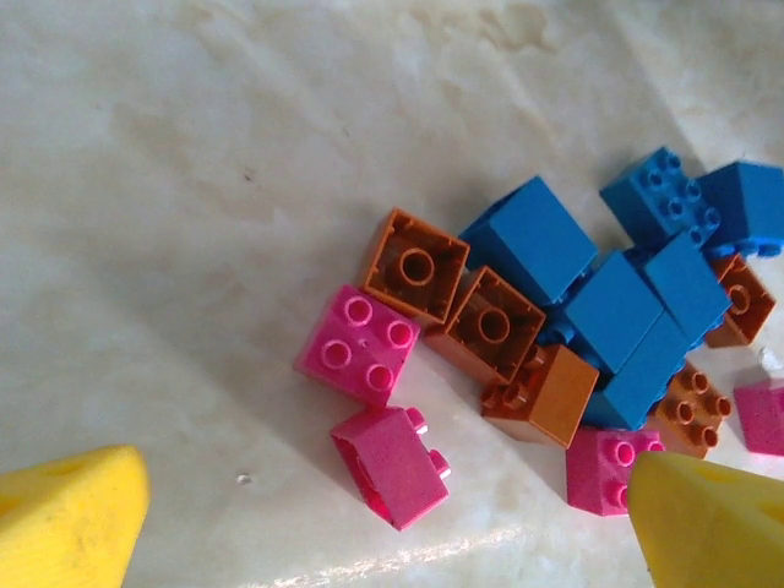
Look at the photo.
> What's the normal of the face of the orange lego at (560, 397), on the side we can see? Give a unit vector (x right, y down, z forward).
[0.31, -0.19, -0.93]
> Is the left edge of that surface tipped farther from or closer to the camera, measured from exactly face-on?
closer
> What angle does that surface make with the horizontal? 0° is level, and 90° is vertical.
2 degrees
